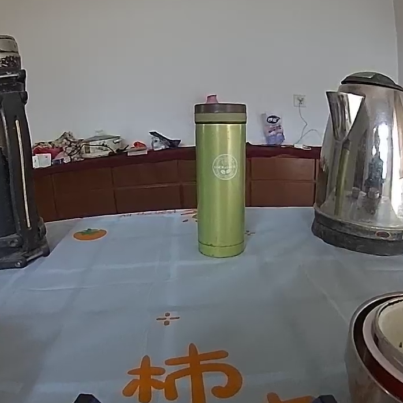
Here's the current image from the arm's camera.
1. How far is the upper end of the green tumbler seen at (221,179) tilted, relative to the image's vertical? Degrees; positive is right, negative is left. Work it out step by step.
Ends: upper (218,103); lower (223,257)
Result: -2
